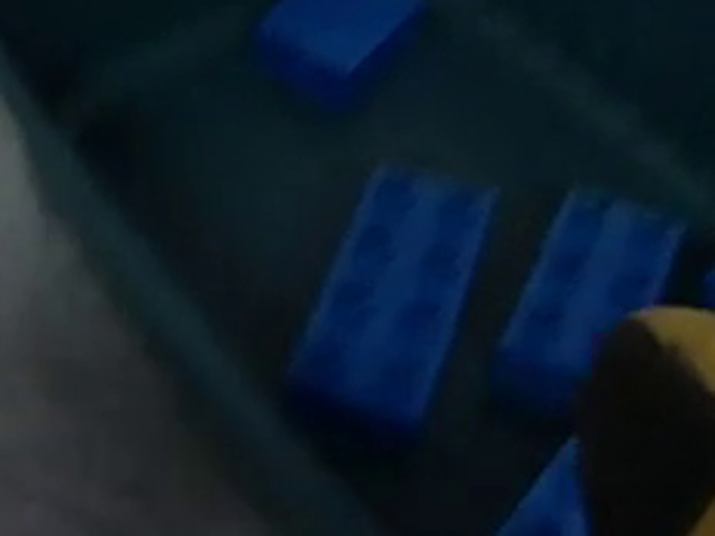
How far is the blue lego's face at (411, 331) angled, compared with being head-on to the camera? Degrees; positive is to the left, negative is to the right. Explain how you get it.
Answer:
Normal (right, down, forward): x=0.05, y=-0.57, z=-0.82
Result: -5
